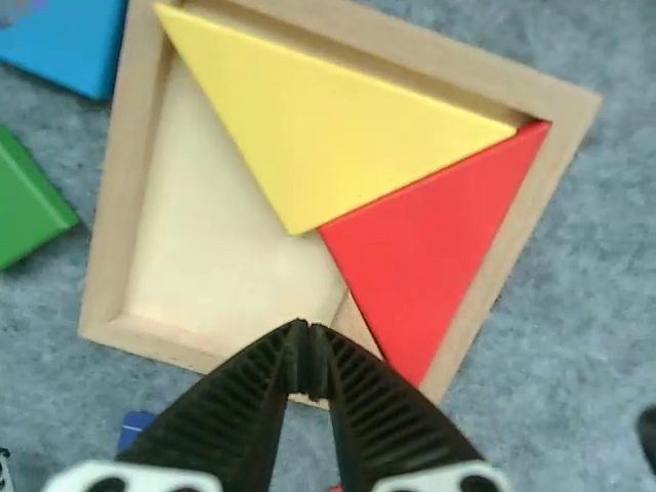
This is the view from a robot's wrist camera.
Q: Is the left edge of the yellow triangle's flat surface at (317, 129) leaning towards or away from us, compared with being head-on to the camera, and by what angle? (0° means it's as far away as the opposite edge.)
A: 3 deg away.
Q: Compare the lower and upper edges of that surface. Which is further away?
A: Lower.
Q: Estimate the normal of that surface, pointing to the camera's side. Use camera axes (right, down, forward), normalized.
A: [-0.03, 0.40, -0.92]
